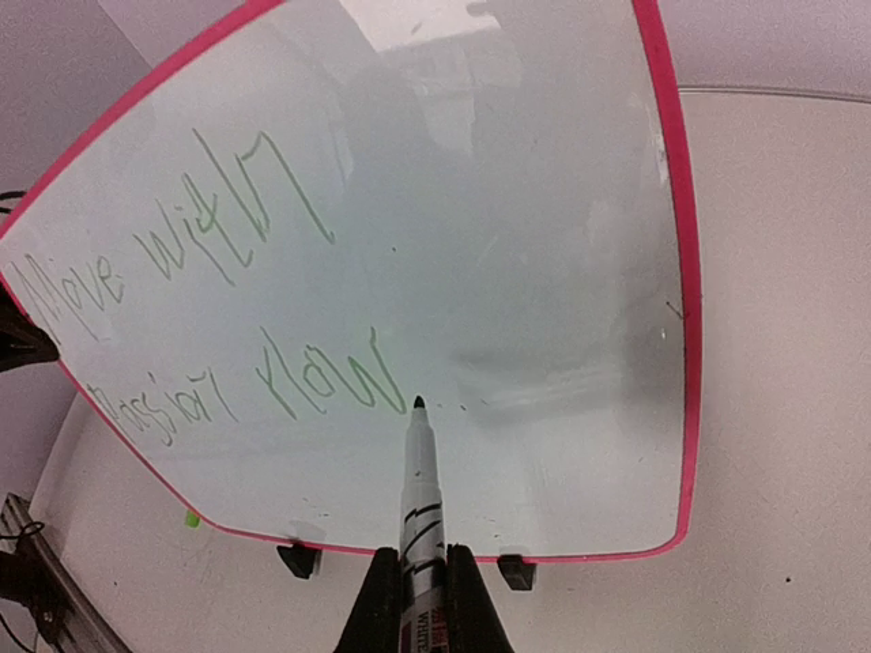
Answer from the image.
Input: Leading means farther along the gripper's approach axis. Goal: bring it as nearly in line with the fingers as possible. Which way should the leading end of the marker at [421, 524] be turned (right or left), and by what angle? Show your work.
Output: Ends: upper [420, 396]; lower [423, 652]
Axis, lower to upper (right, down, forward): (-0.03, -0.38, 0.93)
Fingers: (-0.02, -0.44, 0.90)
Result: Turn it right by 1°
